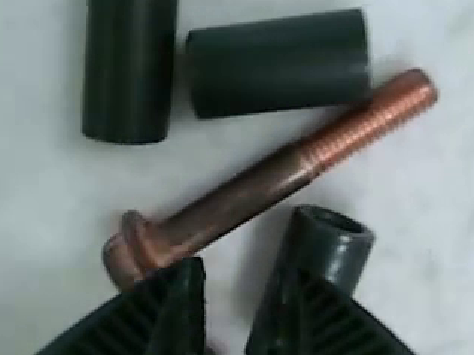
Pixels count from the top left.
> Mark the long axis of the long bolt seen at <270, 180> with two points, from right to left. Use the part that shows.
<434, 85> and <108, 274>
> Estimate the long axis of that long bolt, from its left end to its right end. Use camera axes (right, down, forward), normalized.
[0.85, -0.50, -0.17]
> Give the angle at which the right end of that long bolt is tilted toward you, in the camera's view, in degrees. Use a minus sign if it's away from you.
8
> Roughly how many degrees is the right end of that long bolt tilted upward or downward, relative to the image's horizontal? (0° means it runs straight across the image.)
30 degrees up
